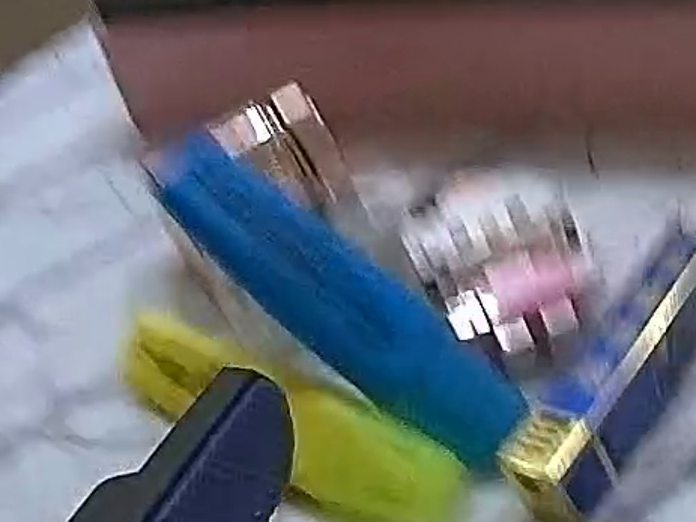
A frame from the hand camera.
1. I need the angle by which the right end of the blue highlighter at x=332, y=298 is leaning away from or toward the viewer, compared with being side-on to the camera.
9 deg toward
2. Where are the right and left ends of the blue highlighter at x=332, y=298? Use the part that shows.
x=509, y=443 and x=164, y=143
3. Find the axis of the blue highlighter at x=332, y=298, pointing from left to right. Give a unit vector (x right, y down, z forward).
x=0.75, y=0.64, z=-0.16
